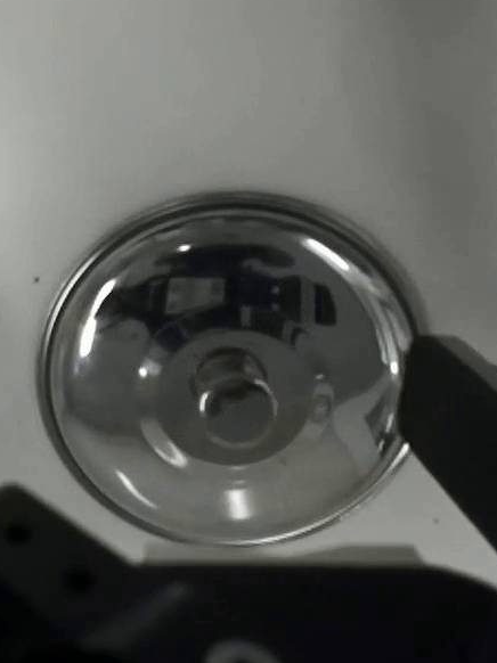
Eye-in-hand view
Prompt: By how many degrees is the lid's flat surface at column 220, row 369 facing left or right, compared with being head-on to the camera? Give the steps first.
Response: Normal (right, down, forward): x=0.08, y=0.29, z=-0.95
Result: right by 3 degrees

